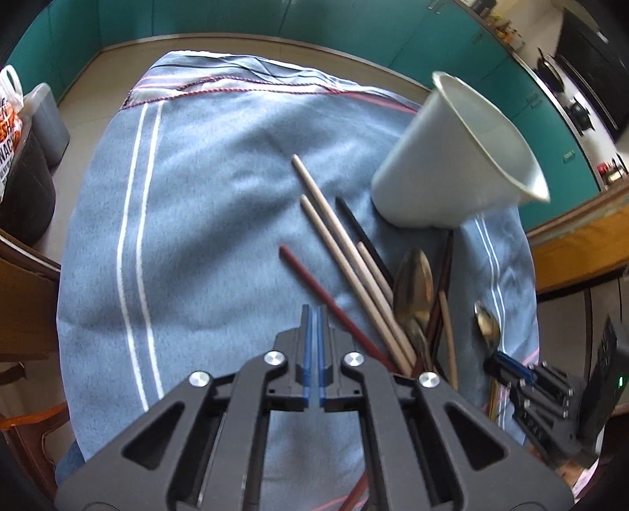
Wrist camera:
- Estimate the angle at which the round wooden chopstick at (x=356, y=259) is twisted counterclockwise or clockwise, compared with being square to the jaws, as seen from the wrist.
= counterclockwise by 32 degrees
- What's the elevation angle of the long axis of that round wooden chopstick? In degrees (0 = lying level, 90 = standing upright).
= 1 degree
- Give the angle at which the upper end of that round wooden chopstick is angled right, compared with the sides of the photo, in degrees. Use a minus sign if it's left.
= -30
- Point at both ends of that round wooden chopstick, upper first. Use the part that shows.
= (x=292, y=156) and (x=414, y=364)
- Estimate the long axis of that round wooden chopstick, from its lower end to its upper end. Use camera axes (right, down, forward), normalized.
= x=-0.50, y=-0.86, z=0.08
